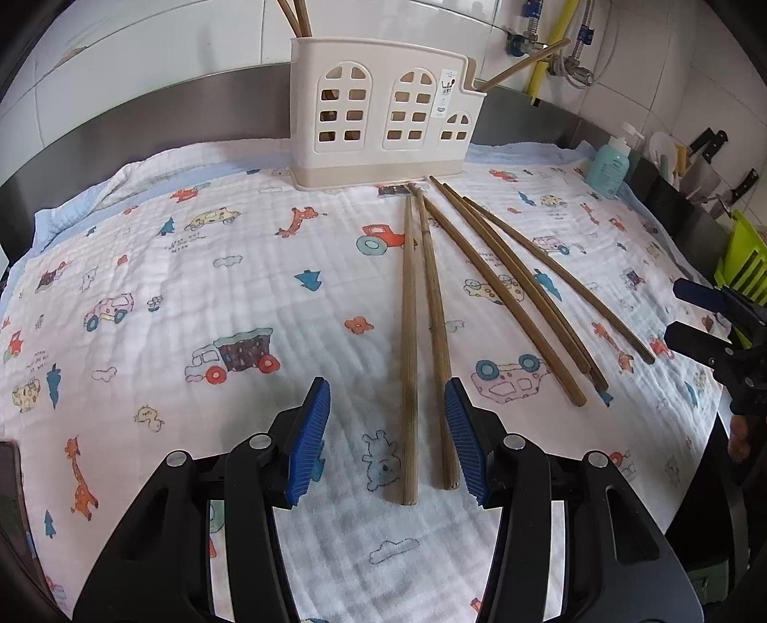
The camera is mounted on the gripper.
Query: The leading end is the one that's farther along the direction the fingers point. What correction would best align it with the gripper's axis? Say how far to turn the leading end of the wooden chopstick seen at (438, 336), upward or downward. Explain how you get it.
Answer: Ends: upper (418, 182); lower (448, 489)
Axis, lower to upper (right, down, forward): (0.02, -0.79, 0.61)
Fingers: (0.00, -0.27, 0.96)
Result: Turn it 37° down.
